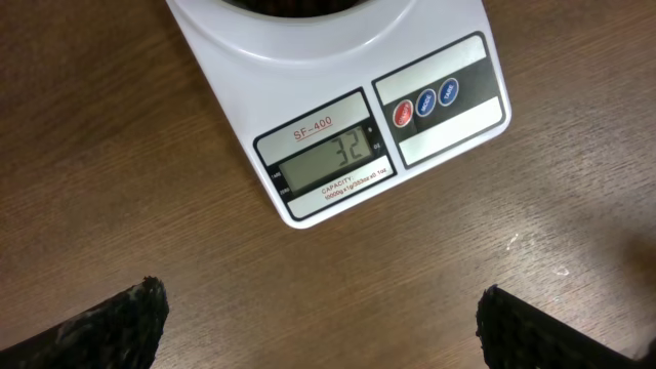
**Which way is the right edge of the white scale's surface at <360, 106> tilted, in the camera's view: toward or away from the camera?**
away

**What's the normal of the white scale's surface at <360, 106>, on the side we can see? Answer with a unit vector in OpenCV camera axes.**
(0.13, 0.27, -0.95)

